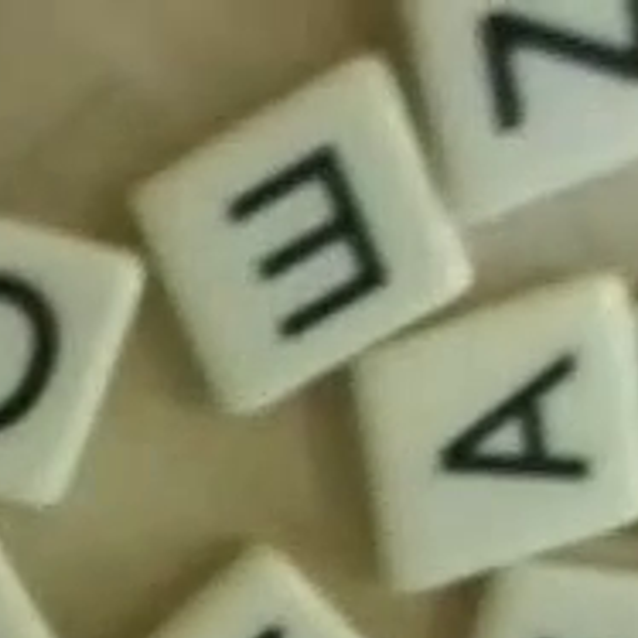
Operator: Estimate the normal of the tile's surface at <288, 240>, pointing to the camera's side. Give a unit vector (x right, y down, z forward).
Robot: [0.29, 0.14, -0.95]
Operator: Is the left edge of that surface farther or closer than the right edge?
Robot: closer
